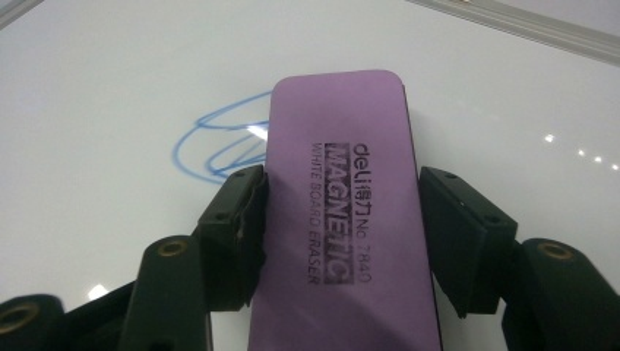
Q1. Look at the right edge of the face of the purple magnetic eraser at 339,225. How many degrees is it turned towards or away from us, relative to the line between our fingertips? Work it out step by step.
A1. Normal (right, down, forward): (-0.12, -0.40, -0.91)
Line between the fingertips: (1.00, 0.01, 0.01)
Result: 7 degrees towards

